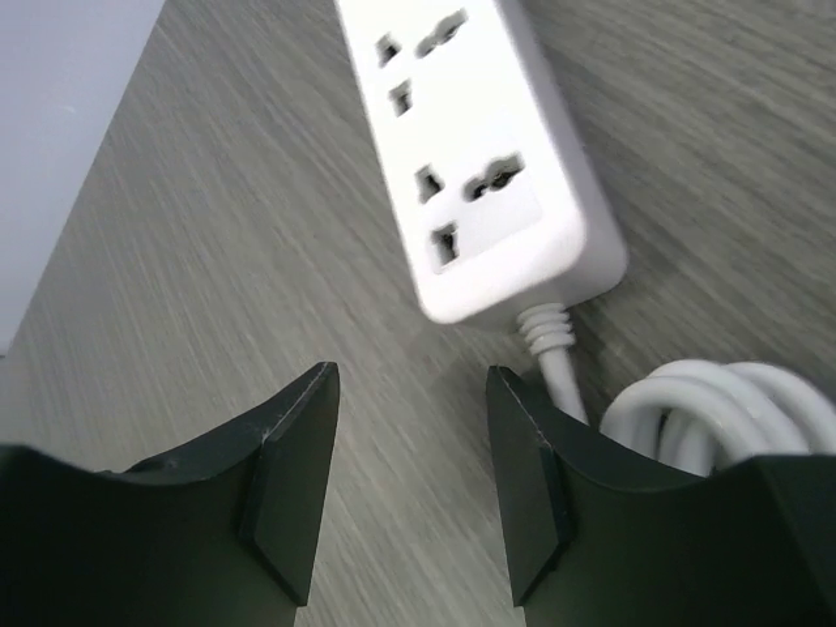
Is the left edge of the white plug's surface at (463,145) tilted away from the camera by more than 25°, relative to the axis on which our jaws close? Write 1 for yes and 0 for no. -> 1
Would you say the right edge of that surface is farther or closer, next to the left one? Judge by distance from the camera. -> closer
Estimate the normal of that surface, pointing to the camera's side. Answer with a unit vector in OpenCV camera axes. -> [-0.59, -0.05, -0.80]
